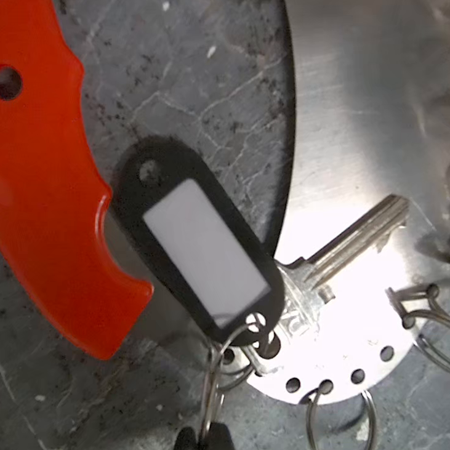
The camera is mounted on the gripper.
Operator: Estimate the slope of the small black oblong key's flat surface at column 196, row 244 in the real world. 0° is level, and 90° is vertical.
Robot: 2°
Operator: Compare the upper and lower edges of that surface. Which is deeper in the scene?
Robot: lower
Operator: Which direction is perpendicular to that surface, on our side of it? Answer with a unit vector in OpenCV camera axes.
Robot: (0.19, 0.16, -0.97)
